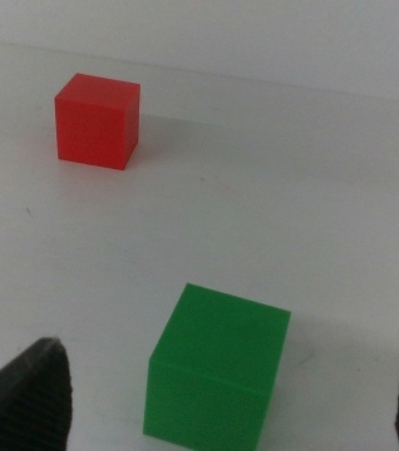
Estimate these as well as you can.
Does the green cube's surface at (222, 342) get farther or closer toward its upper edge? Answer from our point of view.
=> farther
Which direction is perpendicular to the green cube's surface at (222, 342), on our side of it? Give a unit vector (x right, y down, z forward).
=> x=0.10, y=-0.78, z=-0.61
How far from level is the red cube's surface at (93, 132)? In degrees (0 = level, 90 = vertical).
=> 88°
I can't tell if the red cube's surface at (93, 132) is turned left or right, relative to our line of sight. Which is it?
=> left
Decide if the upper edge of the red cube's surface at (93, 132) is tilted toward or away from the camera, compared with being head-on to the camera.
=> toward
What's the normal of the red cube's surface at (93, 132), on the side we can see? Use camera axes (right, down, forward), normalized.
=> x=-0.14, y=0.61, z=-0.78
